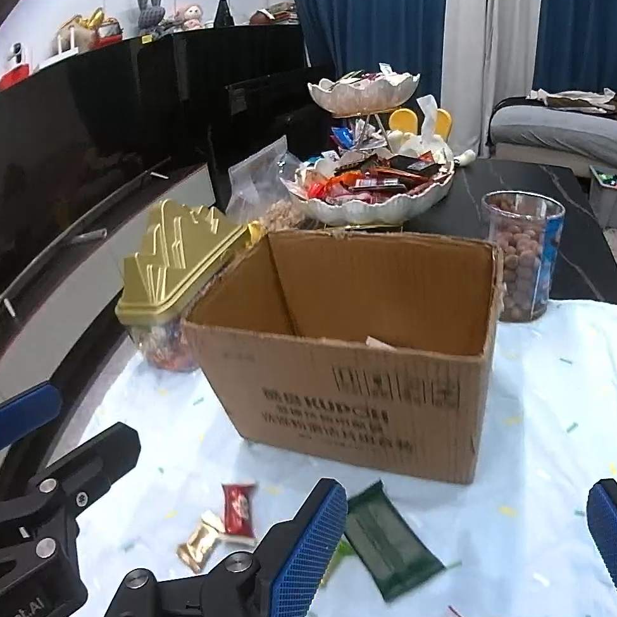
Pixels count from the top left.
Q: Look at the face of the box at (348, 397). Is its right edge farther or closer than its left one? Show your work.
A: Normal (right, down, forward): x=-0.43, y=0.60, z=-0.67
Result: Closer
